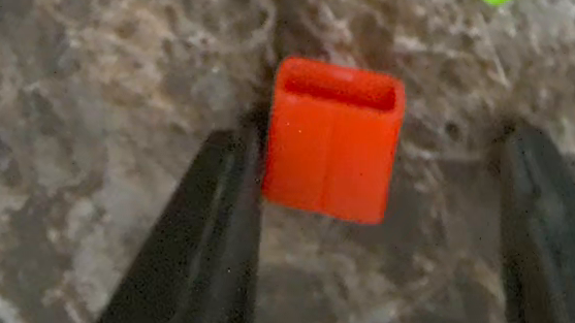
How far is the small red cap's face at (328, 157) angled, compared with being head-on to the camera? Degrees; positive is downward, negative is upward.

37

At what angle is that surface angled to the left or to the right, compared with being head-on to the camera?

left by 6 degrees

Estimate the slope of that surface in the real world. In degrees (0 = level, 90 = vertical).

4 degrees

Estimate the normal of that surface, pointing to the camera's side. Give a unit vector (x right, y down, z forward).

[-0.14, 0.60, -0.79]

